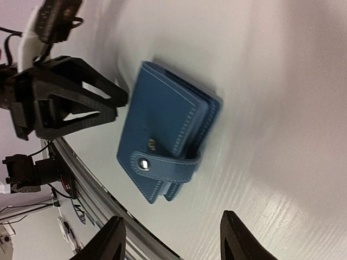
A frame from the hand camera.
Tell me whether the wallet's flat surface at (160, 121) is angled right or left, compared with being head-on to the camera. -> left
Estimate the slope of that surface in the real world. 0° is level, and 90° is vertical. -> 4 deg
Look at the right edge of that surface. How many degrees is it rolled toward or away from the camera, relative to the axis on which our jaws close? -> toward by 46 deg
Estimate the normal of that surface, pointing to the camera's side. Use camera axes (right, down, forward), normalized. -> [-0.69, 0.10, -0.71]
